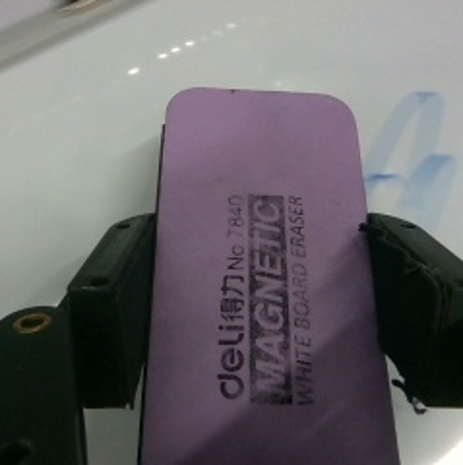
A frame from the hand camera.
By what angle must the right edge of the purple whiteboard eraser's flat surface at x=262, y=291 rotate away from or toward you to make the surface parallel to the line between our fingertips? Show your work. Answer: Normal (right, down, forward): [0.09, -0.38, -0.92]
Line between the fingertips: [1.00, 0.00, 0.03]
Result: Turn it 4° toward me
